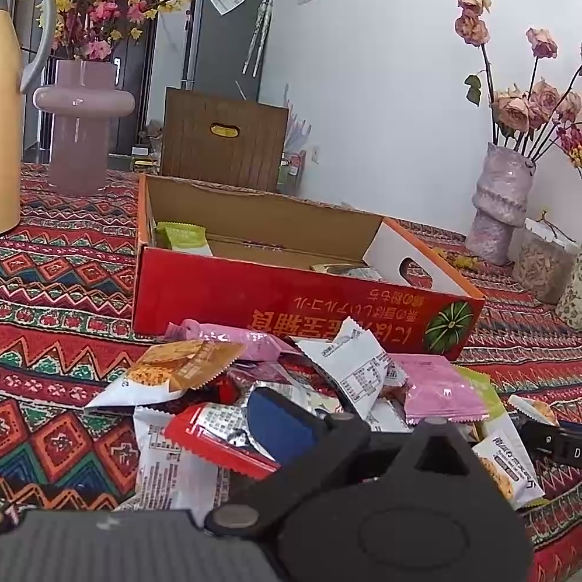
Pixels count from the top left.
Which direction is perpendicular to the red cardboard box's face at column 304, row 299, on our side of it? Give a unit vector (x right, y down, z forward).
x=0.28, y=0.49, z=-0.83
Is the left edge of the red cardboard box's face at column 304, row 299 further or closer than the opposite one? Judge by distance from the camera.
Closer.
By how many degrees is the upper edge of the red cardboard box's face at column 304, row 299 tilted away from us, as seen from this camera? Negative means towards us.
-32
